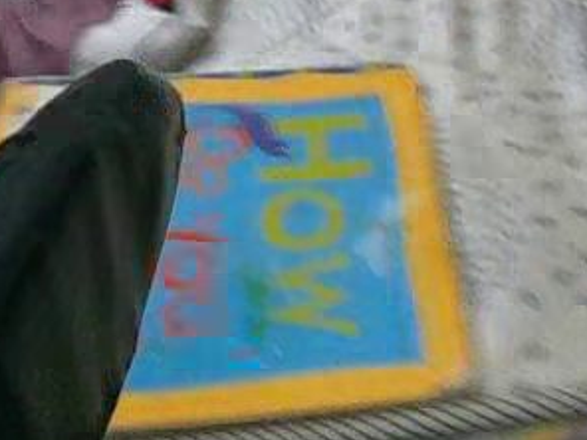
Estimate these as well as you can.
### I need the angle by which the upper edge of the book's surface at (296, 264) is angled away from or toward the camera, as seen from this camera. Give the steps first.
Normal (right, down, forward): x=-0.08, y=-0.63, z=-0.78
Result: away from the camera by 36 deg

